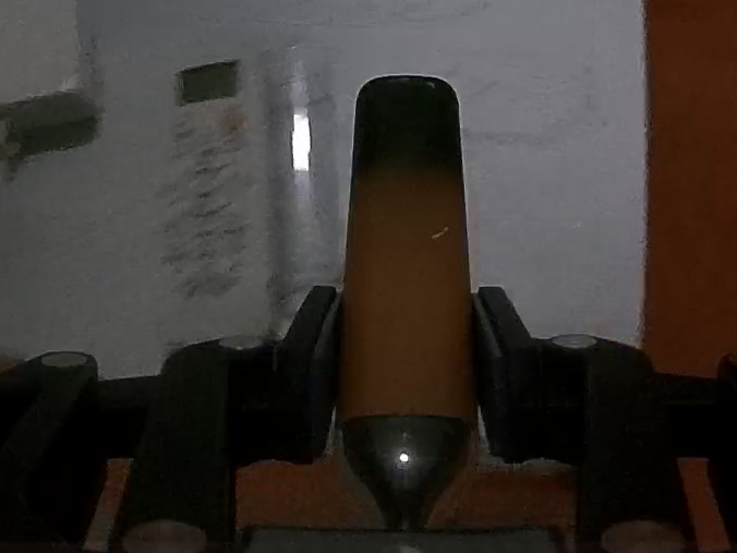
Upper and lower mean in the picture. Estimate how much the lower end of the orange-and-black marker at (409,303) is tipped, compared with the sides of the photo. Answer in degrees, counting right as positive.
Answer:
-1
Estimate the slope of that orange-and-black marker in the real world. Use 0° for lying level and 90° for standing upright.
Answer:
22 degrees.
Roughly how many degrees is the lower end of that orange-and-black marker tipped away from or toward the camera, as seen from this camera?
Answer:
Toward by 32 degrees.
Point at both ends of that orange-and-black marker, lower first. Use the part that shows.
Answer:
(406,529) and (412,76)
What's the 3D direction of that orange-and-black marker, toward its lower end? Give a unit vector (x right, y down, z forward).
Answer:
[-0.04, 0.85, -0.52]
